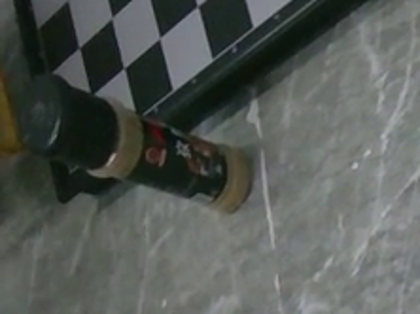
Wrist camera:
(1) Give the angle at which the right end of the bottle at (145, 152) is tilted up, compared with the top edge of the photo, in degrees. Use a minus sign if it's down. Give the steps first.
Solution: Ends: right (250, 186); left (19, 111)
Result: -18
